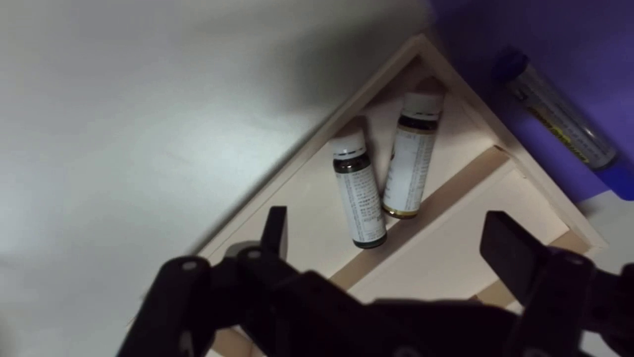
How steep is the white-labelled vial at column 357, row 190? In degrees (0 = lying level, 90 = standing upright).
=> 6 degrees.
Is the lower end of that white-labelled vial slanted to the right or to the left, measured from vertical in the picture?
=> Right.
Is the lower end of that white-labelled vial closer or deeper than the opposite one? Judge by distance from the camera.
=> Deeper.
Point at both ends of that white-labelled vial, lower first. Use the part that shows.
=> column 371, row 248 and column 344, row 134
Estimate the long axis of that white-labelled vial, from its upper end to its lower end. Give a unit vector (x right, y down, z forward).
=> [0.25, 0.94, 0.24]
